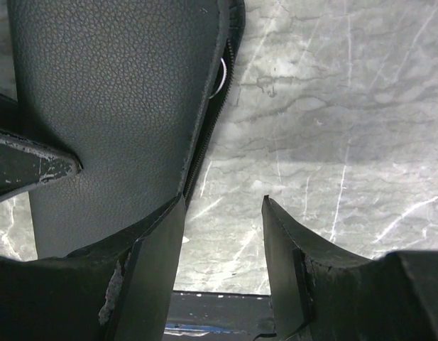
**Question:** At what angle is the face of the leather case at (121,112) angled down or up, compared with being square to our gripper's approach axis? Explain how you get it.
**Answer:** Normal (right, down, forward): x=-0.10, y=0.51, z=-0.86
Fingers: x=0.04, y=-0.77, z=0.64
Result: 20° up.

